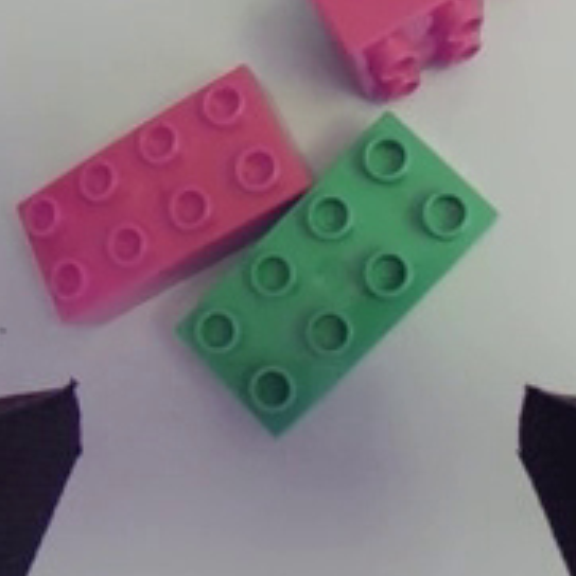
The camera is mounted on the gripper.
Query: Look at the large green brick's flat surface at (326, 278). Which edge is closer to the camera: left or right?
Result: Right.
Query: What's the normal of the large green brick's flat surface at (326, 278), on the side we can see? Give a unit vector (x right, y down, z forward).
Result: (-0.21, -0.04, -0.98)
